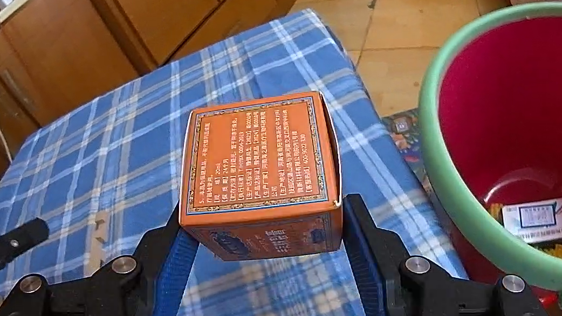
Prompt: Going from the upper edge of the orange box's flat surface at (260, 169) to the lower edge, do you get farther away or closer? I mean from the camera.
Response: closer

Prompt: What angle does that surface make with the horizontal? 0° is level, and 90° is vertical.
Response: 15 degrees

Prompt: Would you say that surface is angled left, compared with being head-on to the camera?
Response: yes

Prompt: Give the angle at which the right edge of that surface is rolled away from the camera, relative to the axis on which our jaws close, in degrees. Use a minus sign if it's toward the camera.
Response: -10

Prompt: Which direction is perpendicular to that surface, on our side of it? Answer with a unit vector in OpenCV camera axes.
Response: x=-0.15, y=-0.50, z=-0.86

